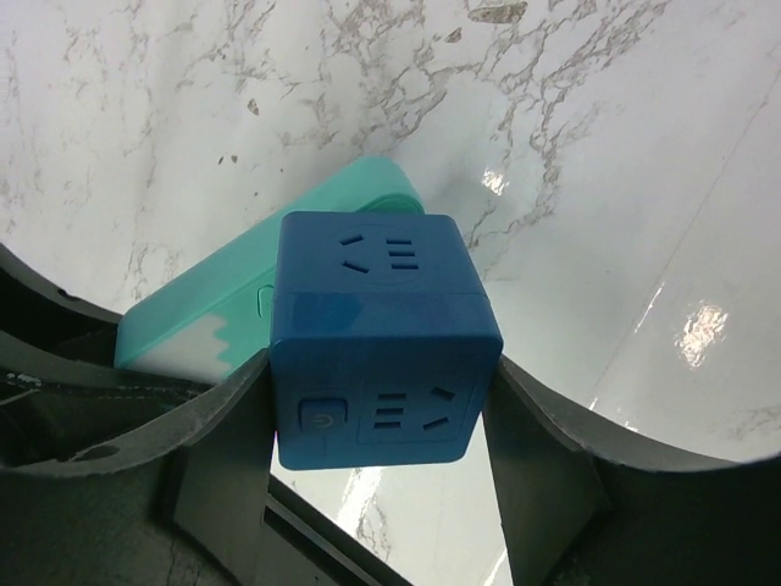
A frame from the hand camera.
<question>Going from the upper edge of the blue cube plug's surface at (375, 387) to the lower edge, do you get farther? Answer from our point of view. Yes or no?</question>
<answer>Yes.</answer>
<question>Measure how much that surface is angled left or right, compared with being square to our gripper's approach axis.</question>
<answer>Right by 7°.</answer>
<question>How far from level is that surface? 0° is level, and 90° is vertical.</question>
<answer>42°.</answer>
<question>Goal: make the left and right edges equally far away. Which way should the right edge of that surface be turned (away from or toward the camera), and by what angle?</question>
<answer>Turn it toward the camera by 8°.</answer>
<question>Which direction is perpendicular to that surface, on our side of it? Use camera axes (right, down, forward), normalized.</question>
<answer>[0.13, 0.57, -0.81]</answer>
